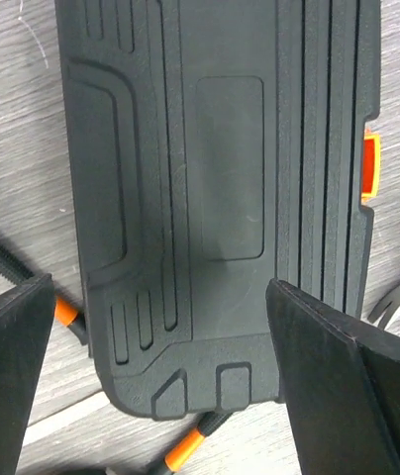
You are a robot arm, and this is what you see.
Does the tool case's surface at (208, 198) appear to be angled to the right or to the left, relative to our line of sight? Right.
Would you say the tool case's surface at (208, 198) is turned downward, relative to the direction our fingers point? No.
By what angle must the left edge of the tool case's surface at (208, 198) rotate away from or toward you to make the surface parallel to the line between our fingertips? Turn it 7° away from me.
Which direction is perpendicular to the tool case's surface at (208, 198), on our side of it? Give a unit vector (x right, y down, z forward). (0.21, 0.20, -0.96)
